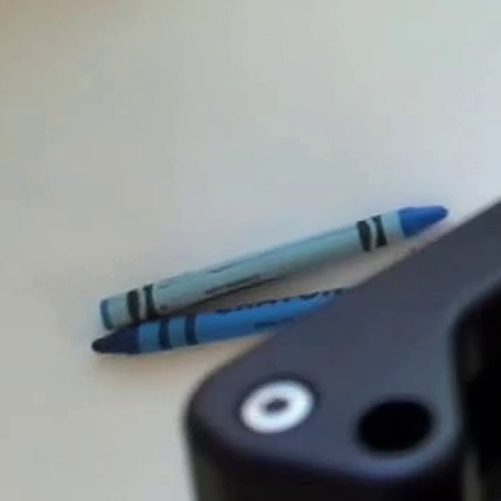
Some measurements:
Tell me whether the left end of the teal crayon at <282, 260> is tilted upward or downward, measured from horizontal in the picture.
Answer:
Down
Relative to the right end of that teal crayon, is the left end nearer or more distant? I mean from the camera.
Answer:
More distant
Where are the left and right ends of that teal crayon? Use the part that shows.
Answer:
<100, 316> and <446, 210>
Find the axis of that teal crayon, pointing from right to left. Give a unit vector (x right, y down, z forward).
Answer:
[-0.94, 0.26, 0.21]
